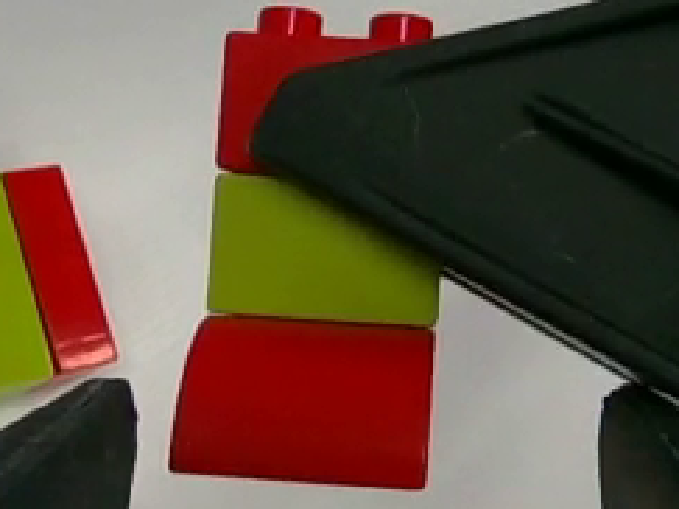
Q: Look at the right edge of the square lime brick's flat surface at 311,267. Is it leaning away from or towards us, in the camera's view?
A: towards
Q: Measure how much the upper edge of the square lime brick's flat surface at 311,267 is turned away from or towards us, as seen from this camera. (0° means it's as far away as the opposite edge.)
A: 0 degrees
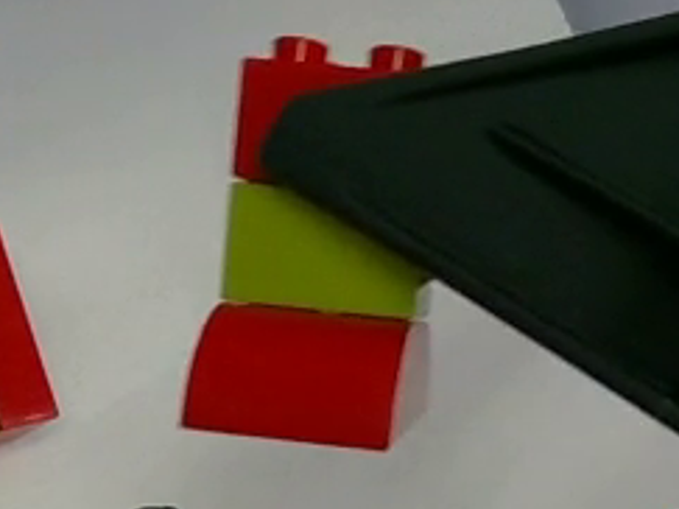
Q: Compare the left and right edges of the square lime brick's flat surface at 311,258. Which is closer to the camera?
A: right
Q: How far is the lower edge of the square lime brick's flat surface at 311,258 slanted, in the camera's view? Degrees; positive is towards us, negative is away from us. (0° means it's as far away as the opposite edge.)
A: -1
